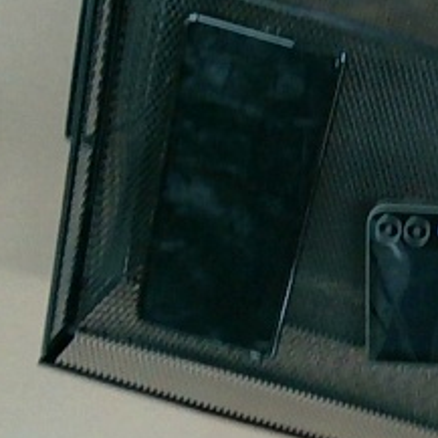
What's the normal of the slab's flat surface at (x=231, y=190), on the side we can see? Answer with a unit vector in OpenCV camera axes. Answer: (-0.29, 0.34, -0.89)
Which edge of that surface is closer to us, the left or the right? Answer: the right edge
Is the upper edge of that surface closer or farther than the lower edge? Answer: closer
